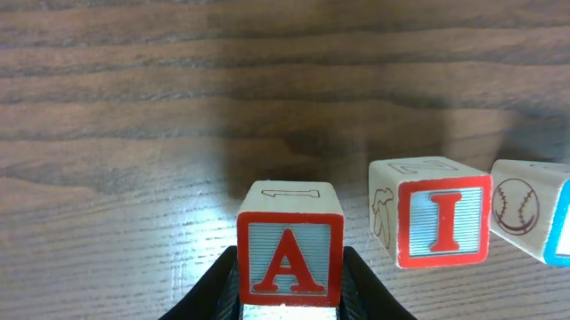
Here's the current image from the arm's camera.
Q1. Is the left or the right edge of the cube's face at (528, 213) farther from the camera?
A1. the left edge

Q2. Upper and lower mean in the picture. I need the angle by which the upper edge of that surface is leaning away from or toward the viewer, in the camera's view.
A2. 3 degrees away from the viewer

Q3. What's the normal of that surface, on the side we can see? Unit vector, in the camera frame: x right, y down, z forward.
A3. (-1.00, -0.09, -0.02)

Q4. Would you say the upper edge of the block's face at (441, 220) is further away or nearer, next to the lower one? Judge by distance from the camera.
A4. nearer

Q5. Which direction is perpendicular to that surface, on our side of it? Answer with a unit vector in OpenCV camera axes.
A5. (0.00, 0.19, -0.98)

